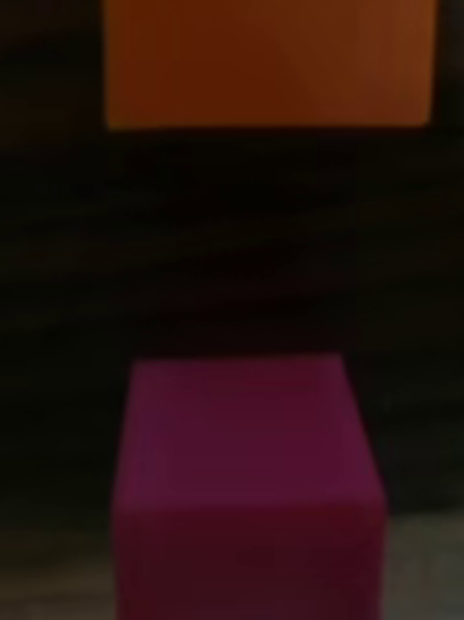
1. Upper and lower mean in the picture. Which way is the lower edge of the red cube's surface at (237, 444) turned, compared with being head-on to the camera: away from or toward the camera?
toward
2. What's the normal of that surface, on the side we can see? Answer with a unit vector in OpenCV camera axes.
x=-0.01, y=-0.92, z=-0.40
